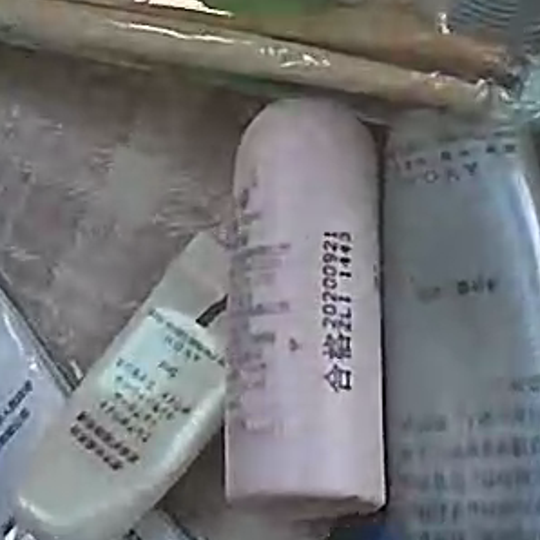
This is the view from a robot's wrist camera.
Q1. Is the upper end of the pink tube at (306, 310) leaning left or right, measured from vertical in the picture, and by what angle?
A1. 1° right

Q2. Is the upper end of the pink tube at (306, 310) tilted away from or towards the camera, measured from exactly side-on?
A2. away from the camera

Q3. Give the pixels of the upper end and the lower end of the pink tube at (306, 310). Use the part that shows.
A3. (313, 99) and (306, 520)

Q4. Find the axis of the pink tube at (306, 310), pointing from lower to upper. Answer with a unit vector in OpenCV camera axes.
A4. (0.03, -0.94, 0.33)

